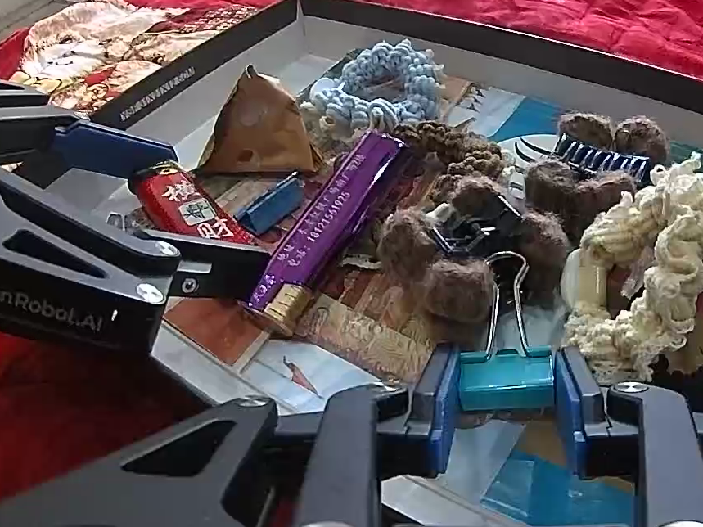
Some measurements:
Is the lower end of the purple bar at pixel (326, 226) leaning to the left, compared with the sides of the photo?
yes
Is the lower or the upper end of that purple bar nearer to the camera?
the lower end
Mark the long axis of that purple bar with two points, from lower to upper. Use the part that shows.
(263, 318) and (393, 135)
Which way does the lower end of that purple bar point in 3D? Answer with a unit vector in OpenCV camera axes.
(-0.52, 0.77, -0.37)
